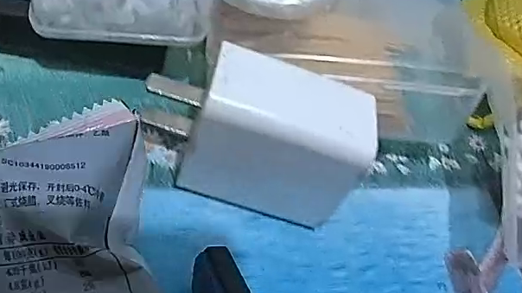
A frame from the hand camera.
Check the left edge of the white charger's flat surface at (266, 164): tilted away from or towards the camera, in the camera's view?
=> away
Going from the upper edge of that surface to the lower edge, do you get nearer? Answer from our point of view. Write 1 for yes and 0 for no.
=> 0
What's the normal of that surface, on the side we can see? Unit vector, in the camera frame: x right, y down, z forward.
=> (-0.10, 0.75, -0.65)
